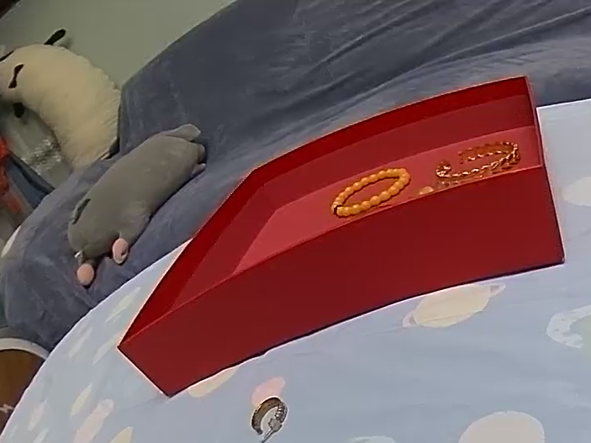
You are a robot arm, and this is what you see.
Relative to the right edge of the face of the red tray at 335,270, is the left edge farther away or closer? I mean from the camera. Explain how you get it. Normal (right, down, forward): x=-0.26, y=0.46, z=-0.85
Result: Farther away
